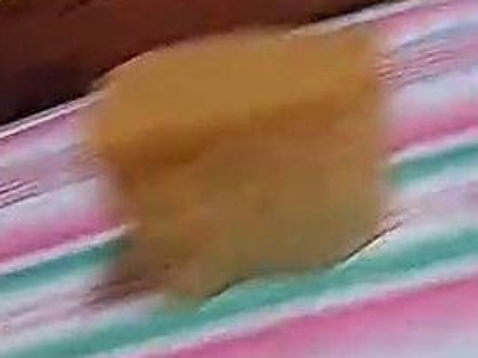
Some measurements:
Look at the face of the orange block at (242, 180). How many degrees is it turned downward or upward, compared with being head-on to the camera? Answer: 33 deg downward.
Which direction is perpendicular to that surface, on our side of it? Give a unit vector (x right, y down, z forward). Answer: x=0.05, y=0.54, z=-0.84
